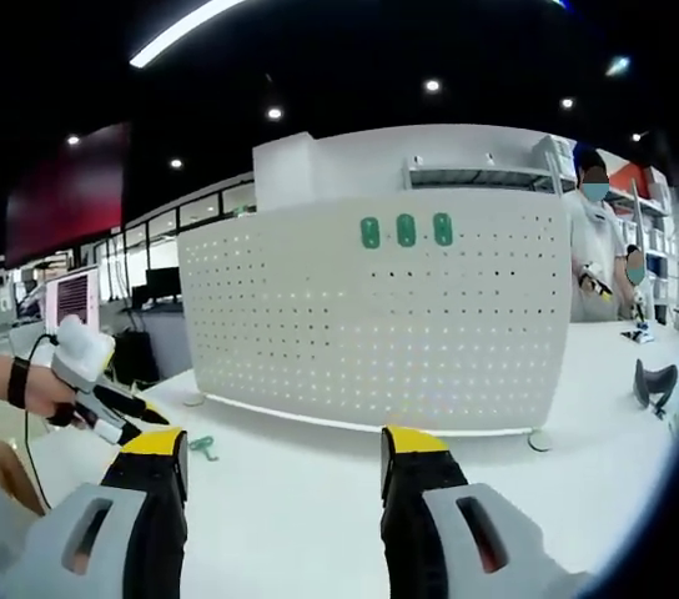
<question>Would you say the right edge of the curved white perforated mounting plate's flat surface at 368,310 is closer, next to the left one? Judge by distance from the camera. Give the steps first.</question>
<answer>Normal (right, down, forward): [-0.28, 0.15, -0.95]
Result: yep</answer>
